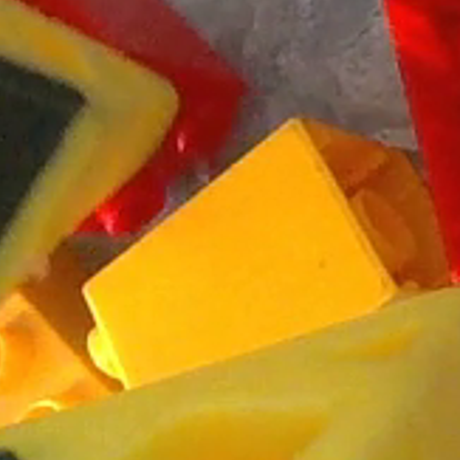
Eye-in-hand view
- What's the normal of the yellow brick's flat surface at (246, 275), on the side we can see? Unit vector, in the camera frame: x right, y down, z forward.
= x=-0.57, y=-0.12, z=-0.81
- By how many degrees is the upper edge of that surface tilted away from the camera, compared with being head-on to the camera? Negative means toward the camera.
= 6
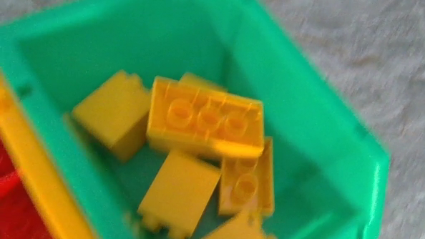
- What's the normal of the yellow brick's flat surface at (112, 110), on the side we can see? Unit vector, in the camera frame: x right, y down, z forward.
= x=0.08, y=-0.44, z=-0.89
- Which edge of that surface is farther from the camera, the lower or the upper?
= the upper edge
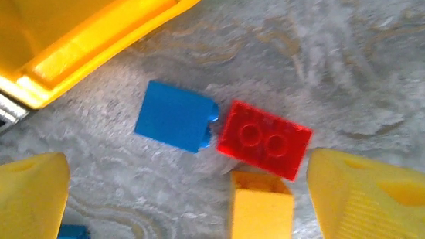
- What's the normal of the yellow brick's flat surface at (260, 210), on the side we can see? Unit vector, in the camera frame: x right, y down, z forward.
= x=0.02, y=0.14, z=-0.99
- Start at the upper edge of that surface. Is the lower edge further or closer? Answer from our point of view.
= further
